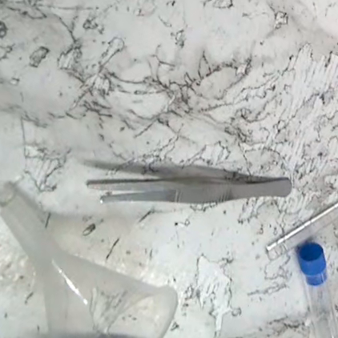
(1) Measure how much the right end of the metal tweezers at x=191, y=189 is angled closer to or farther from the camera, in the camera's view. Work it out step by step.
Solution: Ends: right x=291, y=186; left x=87, y=192
Axis, left to right (right, down, forward): (0.91, 0.01, 0.41)
Result: 27° farther
